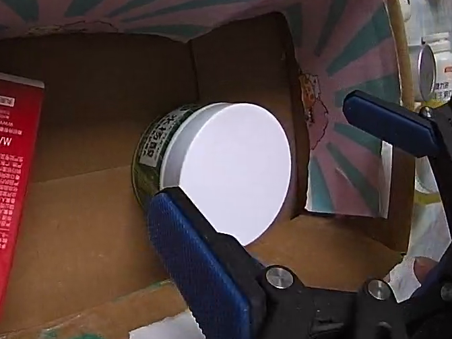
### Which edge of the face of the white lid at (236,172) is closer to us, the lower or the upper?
the upper edge

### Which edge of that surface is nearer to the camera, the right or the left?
the left edge

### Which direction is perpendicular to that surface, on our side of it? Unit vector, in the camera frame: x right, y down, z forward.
x=0.59, y=0.14, z=-0.79

